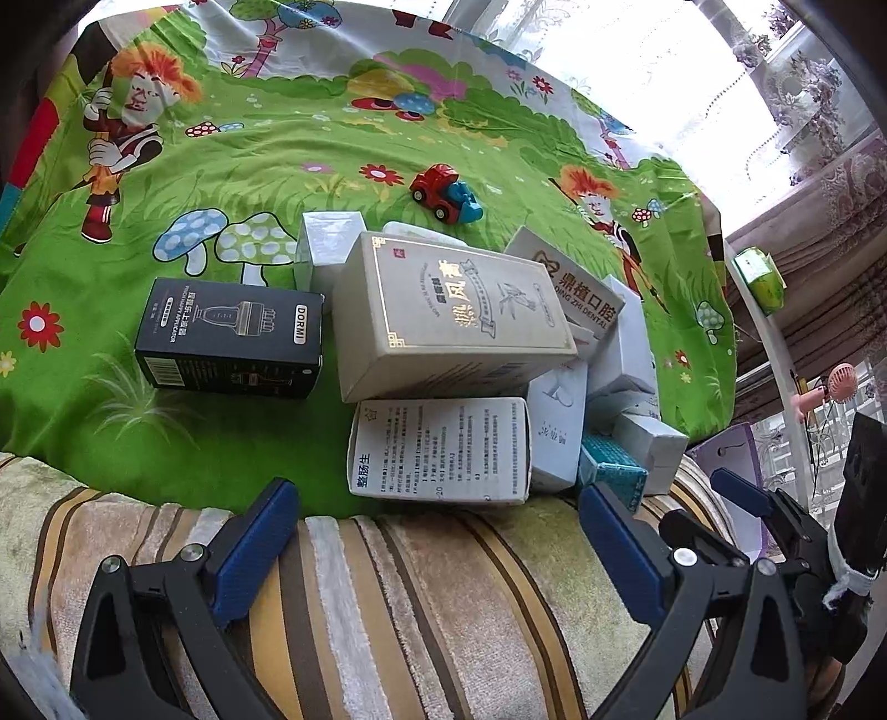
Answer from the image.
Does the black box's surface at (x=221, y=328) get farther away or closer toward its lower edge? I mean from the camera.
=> Closer
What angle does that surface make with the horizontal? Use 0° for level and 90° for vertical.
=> 6 deg
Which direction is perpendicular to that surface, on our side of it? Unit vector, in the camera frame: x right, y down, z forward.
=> [0.49, -0.44, -0.75]
